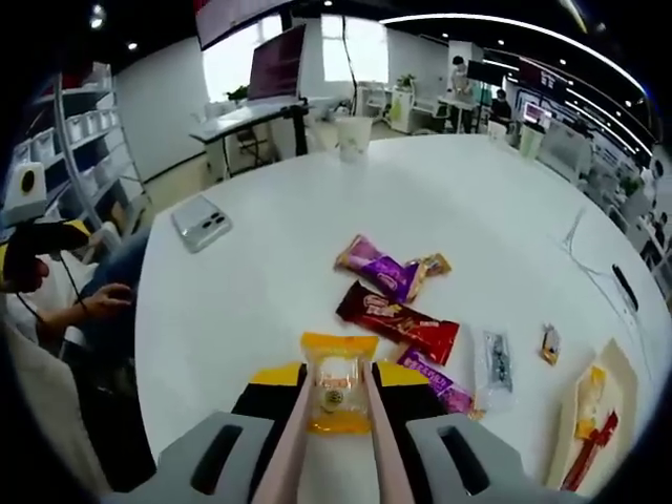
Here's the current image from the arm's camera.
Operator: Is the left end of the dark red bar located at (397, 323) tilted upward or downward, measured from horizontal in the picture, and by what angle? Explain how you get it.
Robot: Ends: left (342, 297); right (453, 347)
Result: 24° upward
